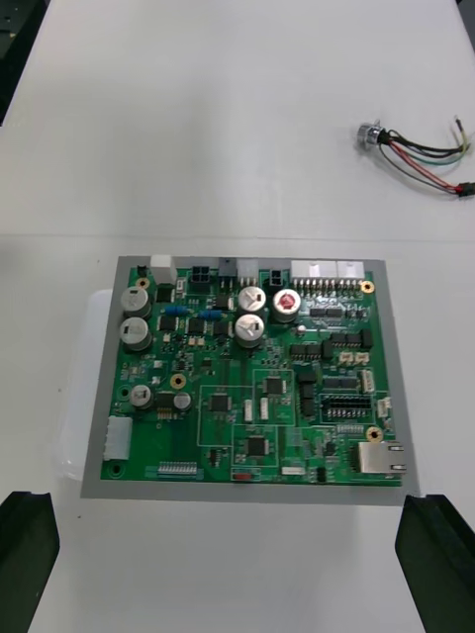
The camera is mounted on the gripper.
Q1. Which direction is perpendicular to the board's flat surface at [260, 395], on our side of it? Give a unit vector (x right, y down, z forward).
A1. x=-0.01, y=-0.40, z=-0.92

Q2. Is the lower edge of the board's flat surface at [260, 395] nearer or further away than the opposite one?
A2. Nearer

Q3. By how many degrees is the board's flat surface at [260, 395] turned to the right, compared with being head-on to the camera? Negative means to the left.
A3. 3

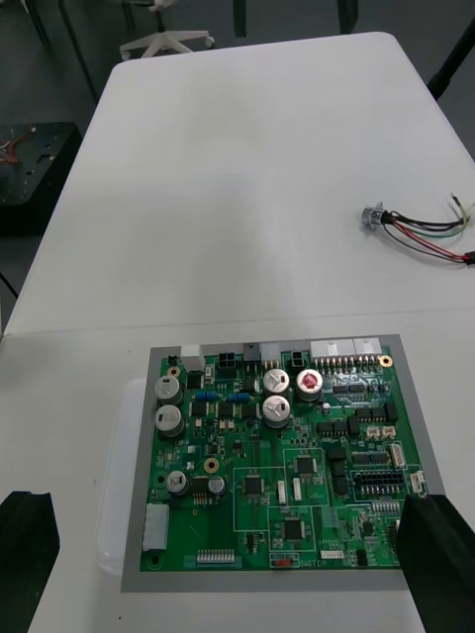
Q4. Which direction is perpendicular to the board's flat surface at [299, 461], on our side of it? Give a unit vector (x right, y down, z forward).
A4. x=-0.10, y=-0.56, z=-0.82

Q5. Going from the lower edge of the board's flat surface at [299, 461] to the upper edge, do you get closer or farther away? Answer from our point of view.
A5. Farther away

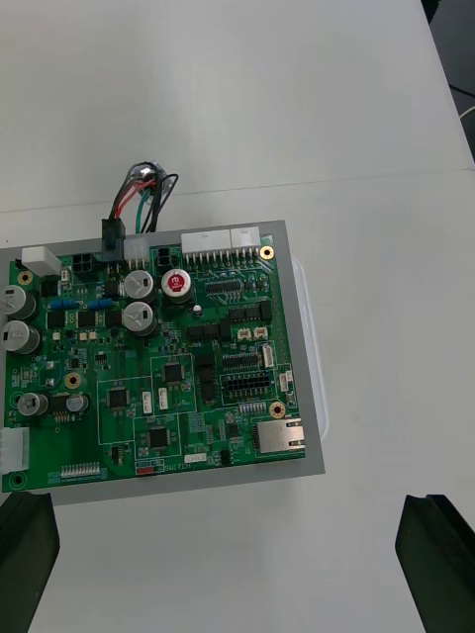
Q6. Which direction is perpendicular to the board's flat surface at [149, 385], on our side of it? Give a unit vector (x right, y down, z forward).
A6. x=0.02, y=-0.24, z=-0.97

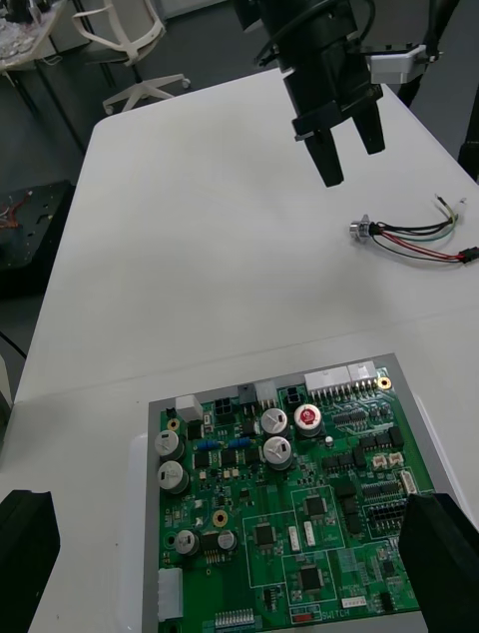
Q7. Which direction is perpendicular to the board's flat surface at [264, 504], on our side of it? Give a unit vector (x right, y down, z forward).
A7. x=-0.21, y=-0.59, z=-0.78

